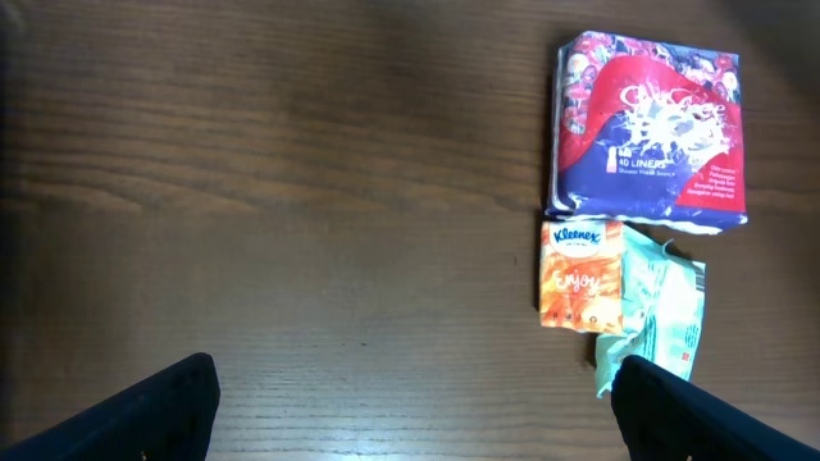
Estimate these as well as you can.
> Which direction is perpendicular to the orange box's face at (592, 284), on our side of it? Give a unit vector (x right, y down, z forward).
(-0.10, -0.06, -0.99)
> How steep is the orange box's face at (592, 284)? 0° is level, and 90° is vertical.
14 degrees.
